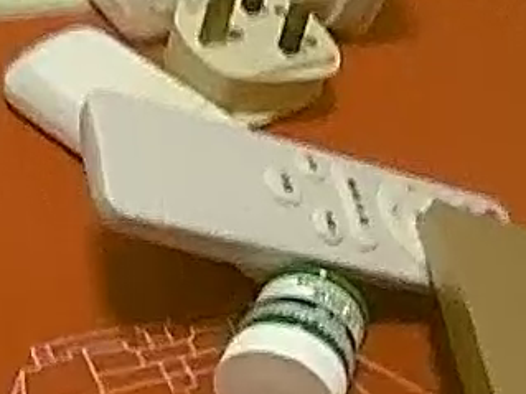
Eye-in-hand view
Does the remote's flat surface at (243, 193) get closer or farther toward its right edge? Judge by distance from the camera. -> Farther
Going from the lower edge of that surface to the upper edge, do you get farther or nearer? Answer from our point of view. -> Farther
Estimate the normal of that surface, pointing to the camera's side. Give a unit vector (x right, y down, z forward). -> x=0.54, y=-0.58, z=-0.61
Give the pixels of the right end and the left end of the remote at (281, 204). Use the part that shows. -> (489, 261) and (72, 147)
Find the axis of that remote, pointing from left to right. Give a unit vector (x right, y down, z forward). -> x=0.83, y=0.23, z=0.52
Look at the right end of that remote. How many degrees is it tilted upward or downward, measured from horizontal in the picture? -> Down by 15°
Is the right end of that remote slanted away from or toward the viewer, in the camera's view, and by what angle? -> Away by 33°
